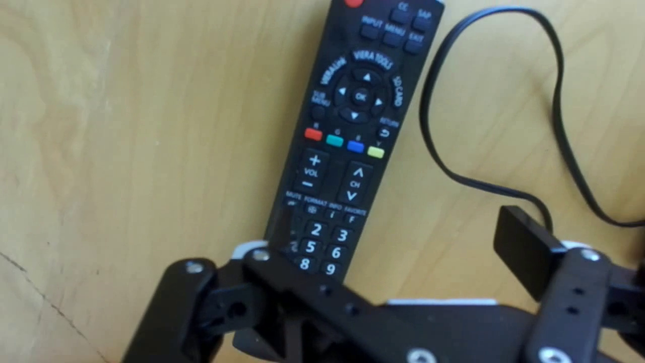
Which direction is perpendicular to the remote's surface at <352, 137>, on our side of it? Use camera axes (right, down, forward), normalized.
(0.08, 0.31, -0.95)
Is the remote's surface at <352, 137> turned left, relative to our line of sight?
no
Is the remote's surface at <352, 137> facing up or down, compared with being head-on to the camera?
down
